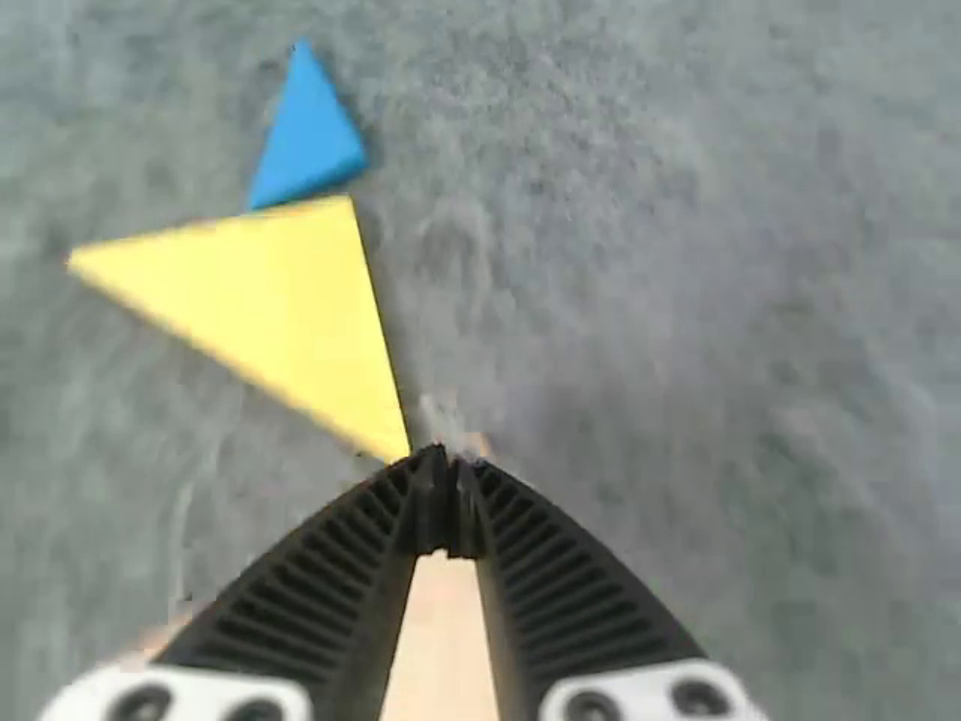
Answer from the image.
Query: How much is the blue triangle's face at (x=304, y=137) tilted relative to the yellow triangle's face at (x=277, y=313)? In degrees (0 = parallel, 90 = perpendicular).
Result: 4°
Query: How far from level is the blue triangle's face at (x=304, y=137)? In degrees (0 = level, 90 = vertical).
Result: 2°
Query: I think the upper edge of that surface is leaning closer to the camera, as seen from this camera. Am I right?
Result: no
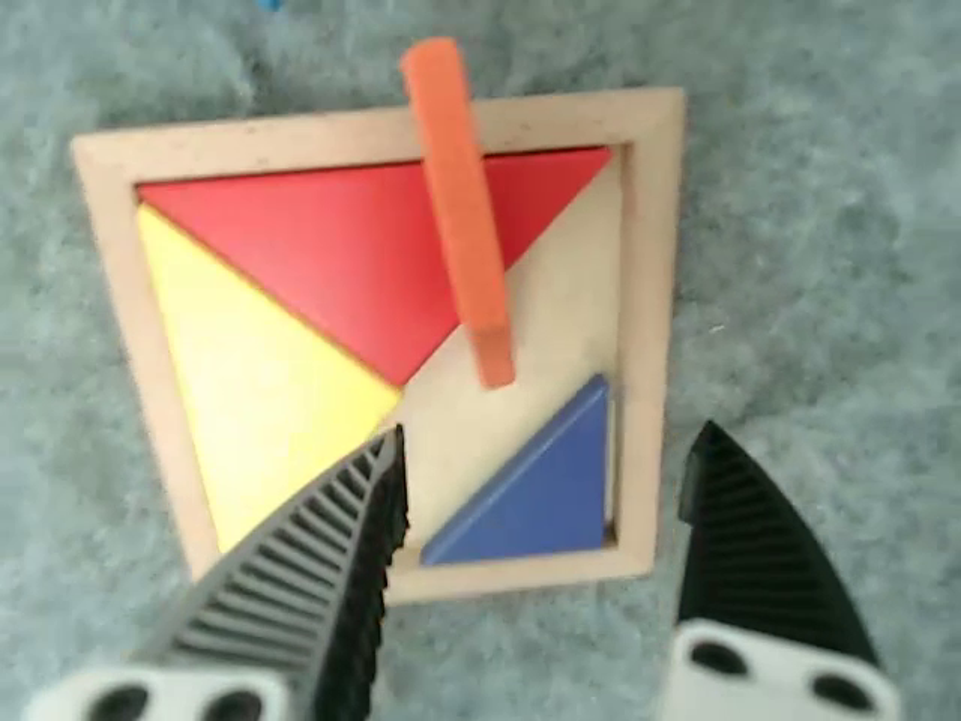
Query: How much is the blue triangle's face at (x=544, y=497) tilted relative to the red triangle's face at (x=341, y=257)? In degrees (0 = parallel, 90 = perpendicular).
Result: 4°
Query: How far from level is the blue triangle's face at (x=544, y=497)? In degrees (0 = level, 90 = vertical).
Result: 4°
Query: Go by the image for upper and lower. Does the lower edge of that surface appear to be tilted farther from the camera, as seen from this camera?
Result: yes
